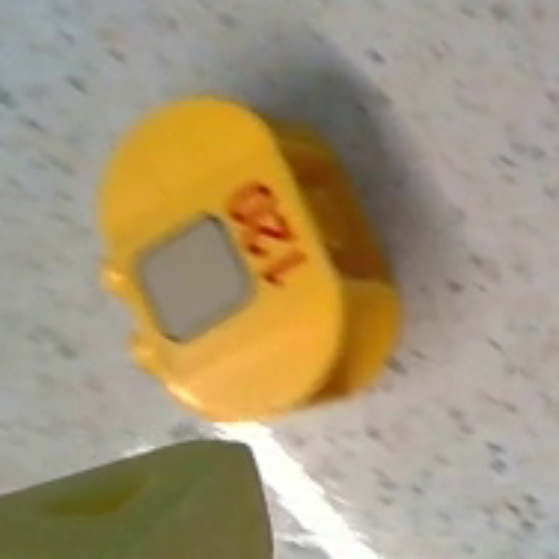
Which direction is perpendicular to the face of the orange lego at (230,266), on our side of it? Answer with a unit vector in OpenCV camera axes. x=-0.41, y=-0.05, z=-0.91
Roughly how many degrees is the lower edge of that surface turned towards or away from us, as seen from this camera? 4 degrees towards us
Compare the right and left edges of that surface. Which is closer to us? the right edge
